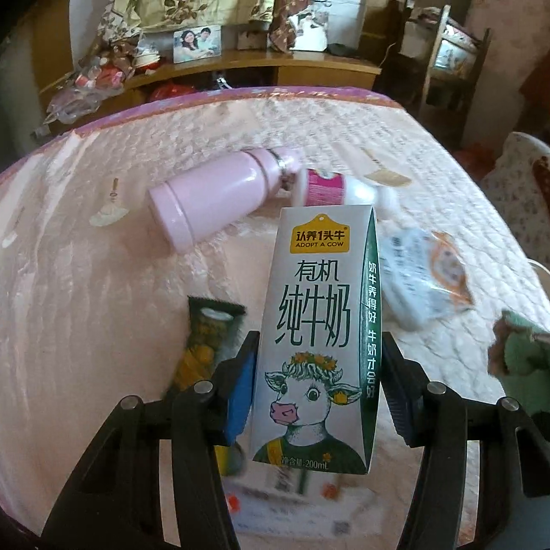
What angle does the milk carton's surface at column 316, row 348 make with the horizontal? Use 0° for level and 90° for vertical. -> 20°.
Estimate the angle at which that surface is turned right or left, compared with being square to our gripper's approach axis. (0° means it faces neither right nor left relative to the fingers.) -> 15° left.
